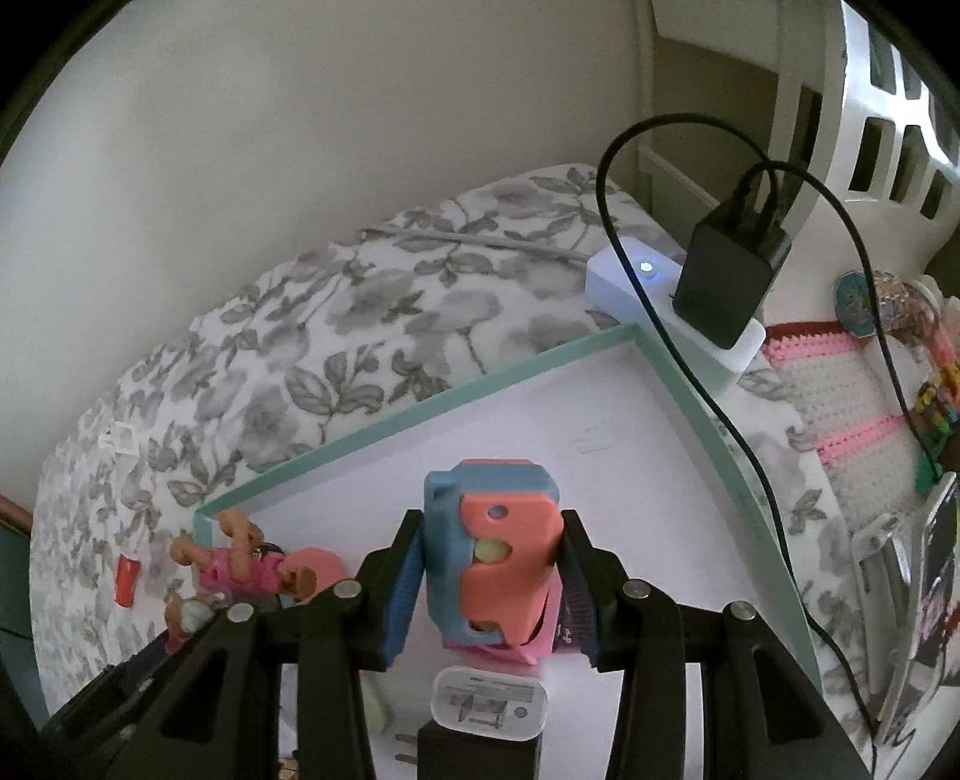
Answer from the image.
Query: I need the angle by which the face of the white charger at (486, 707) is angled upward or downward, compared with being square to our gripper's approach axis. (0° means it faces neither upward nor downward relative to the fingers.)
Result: up by 38°
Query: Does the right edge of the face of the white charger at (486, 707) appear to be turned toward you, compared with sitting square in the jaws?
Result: yep
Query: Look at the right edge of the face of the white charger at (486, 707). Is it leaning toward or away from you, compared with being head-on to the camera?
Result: toward
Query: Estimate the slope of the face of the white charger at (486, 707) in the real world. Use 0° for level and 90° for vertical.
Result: 4°
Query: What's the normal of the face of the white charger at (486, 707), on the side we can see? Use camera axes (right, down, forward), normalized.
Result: [-0.20, -0.46, -0.87]
